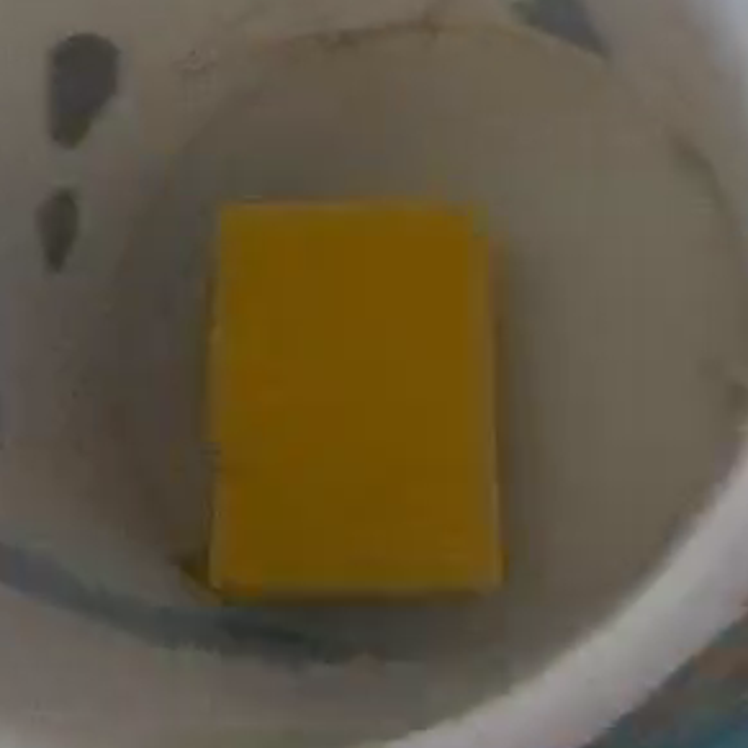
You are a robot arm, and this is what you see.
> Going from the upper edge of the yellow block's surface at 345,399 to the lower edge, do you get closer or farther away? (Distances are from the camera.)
Closer.
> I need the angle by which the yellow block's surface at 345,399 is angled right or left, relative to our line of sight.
Left by 4°.
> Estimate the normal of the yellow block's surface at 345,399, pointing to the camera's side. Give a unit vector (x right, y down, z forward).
(-0.05, -0.18, -0.98)
